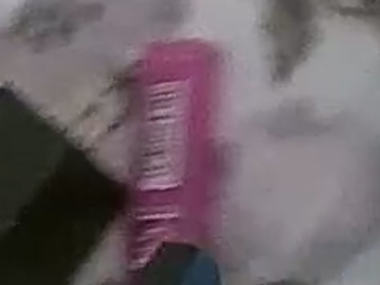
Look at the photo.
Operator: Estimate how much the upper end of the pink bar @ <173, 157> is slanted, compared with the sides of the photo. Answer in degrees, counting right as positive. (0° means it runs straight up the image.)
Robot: 3
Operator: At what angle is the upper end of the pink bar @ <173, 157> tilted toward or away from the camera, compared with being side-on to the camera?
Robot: Away by 19 deg
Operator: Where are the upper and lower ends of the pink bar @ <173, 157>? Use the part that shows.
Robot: <181, 39> and <168, 275>
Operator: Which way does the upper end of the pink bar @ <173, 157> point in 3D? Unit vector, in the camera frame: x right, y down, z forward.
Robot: (0.06, -0.94, 0.34)
